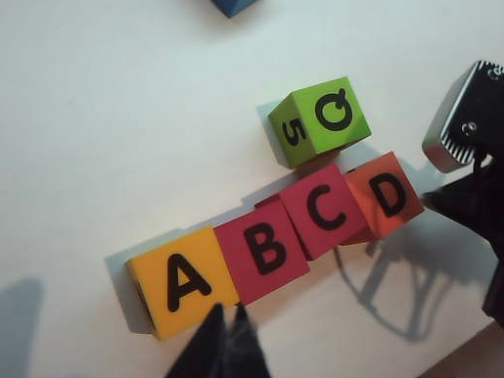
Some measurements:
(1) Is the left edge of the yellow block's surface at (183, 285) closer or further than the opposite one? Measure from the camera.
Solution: closer
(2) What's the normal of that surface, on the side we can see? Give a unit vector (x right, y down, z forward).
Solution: [0.31, -0.18, -0.93]
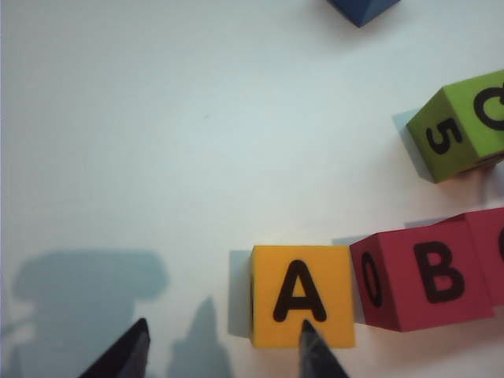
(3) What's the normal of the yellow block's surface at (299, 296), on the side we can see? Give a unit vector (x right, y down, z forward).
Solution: [0.03, -0.29, -0.96]
